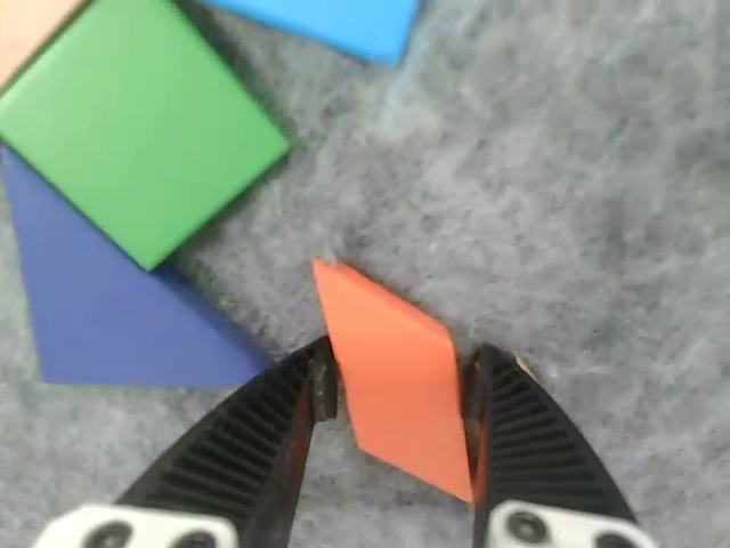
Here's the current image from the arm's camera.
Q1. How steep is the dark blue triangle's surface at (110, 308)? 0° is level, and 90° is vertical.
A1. 2 degrees

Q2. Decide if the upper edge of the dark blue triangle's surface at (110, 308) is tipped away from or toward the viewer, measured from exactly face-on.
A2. Toward

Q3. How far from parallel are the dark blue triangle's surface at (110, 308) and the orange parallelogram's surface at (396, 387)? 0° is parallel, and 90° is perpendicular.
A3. 8 degrees

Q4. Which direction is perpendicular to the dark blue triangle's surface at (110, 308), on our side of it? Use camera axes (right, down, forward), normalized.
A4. (0.08, 0.42, -0.90)

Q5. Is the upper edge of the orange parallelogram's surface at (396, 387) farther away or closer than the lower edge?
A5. Closer

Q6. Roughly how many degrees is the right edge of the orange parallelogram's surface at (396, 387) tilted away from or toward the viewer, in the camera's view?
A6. 0 degrees

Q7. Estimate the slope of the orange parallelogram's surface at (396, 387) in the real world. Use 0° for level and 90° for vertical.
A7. 7 degrees

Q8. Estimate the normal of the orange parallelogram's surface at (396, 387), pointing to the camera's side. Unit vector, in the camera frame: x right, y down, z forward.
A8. (-0.05, 0.46, -0.89)

